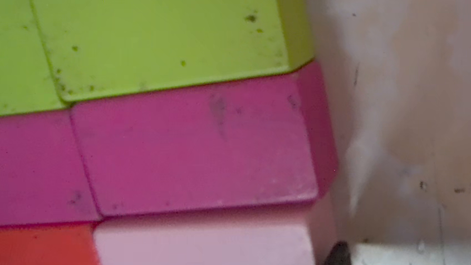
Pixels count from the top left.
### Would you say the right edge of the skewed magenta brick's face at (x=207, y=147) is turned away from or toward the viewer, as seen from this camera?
Toward.

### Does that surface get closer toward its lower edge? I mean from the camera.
No.

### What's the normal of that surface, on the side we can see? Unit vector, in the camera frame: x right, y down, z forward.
(-0.50, 0.36, -0.79)

